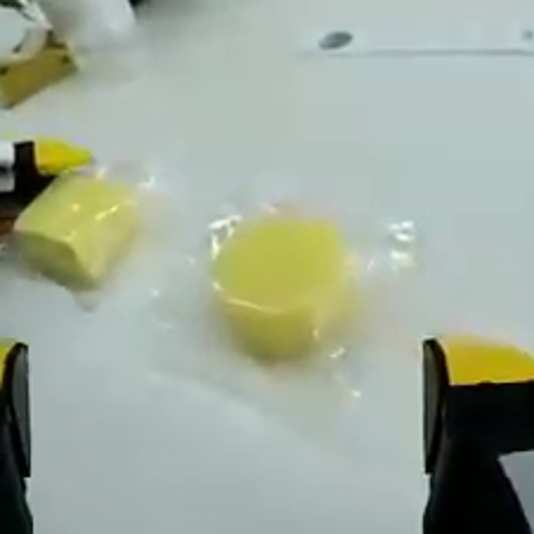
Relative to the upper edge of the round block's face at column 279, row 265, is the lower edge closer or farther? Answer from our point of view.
Closer
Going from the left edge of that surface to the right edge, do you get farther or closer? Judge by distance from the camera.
Closer
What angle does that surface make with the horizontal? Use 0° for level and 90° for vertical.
2°
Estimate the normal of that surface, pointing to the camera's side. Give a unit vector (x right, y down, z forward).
x=-0.29, y=-0.59, z=-0.76
